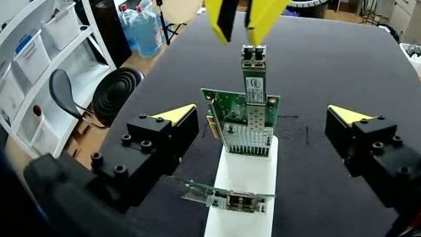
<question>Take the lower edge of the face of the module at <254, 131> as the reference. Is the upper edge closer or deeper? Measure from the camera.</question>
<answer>closer</answer>
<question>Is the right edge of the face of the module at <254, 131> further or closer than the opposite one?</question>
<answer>closer</answer>
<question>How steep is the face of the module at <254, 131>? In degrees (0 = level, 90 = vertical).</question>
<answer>89°</answer>
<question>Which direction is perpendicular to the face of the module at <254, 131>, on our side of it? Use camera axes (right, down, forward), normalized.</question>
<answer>(-0.24, 0.84, -0.49)</answer>
